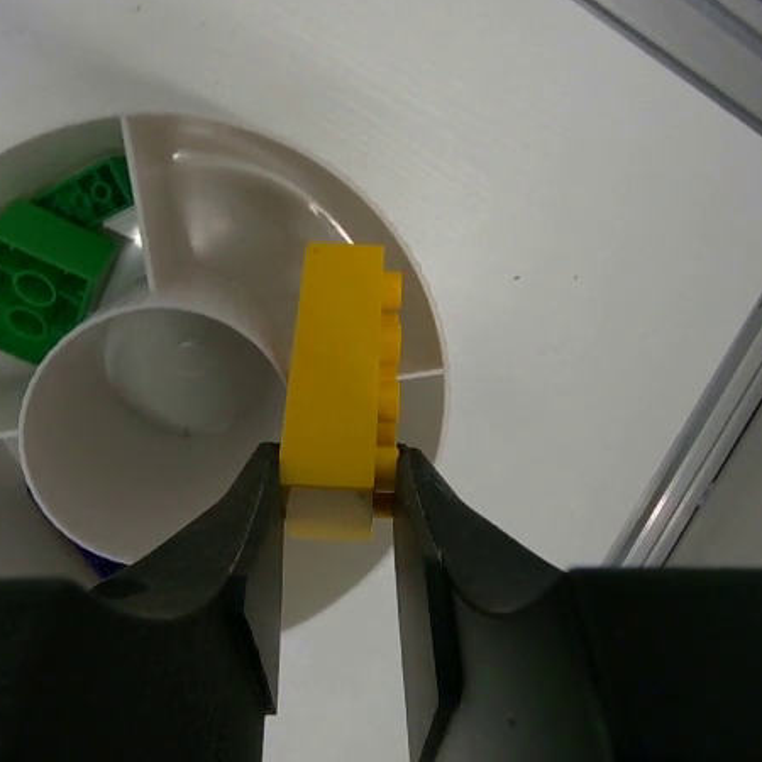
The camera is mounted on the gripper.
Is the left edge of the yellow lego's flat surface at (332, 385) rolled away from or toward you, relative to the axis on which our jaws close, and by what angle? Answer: 4° toward me
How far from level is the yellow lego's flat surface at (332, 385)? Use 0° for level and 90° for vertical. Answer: 40°
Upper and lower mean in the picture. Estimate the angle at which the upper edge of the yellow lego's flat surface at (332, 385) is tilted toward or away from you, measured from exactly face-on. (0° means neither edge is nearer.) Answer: 26° away from me
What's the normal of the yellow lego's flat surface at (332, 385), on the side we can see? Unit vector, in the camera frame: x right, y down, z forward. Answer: [0.11, -0.44, -0.89]
